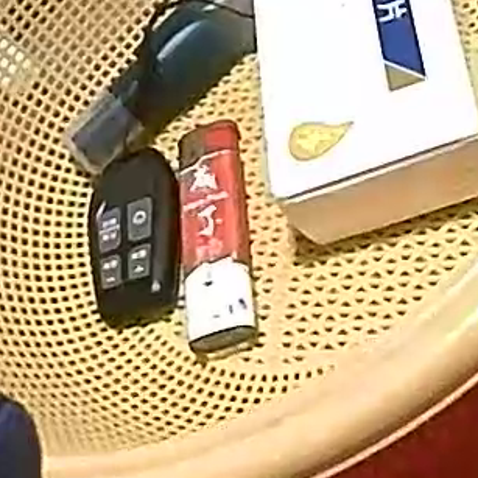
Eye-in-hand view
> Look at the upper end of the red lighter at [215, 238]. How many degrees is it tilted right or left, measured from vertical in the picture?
5° left.
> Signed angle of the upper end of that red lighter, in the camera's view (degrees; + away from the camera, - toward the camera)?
32
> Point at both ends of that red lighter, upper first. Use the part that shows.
[206, 122] and [226, 353]
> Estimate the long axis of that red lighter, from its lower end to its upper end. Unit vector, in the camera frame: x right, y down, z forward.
x=-0.08, y=-0.85, z=0.52
